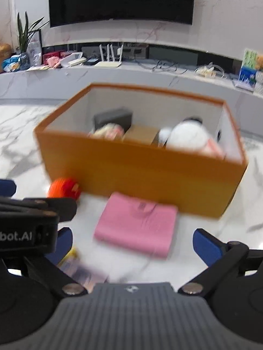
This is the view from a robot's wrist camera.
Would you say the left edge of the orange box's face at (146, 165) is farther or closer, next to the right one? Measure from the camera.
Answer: Farther
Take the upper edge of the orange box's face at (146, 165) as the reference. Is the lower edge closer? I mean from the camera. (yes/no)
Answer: No
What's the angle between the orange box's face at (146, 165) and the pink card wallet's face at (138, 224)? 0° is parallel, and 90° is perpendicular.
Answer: 85°
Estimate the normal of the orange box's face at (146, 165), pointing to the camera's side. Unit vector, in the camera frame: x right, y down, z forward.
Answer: [-0.25, 0.65, -0.72]
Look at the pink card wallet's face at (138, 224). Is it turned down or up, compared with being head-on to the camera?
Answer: Up
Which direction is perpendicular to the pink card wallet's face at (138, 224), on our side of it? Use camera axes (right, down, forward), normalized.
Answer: [-0.02, -0.69, -0.72]
